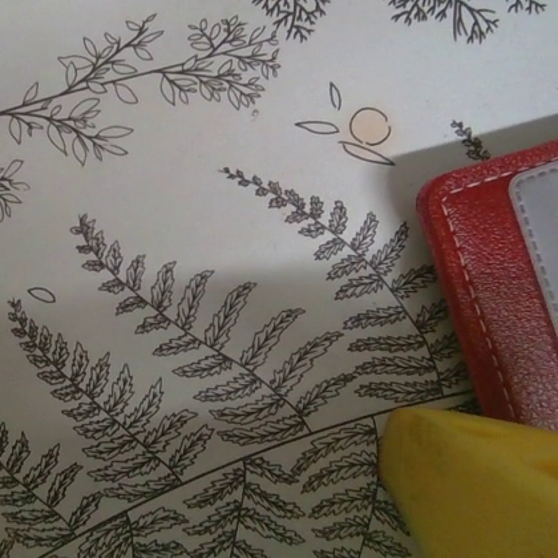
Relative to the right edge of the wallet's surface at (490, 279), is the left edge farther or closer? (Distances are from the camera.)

Closer.

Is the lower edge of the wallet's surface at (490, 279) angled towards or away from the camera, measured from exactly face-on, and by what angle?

Away from the camera by 8 degrees.

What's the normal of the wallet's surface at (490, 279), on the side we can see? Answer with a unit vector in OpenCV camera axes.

(0.35, 0.11, -0.93)

